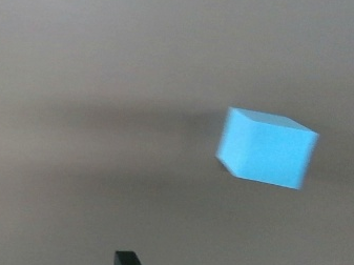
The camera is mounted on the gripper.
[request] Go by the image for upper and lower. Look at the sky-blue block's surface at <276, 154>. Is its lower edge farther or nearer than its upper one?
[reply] Farther.
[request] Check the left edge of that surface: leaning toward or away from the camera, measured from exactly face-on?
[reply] Toward.
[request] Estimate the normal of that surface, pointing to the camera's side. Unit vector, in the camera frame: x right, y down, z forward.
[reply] x=0.14, y=0.19, z=-0.97
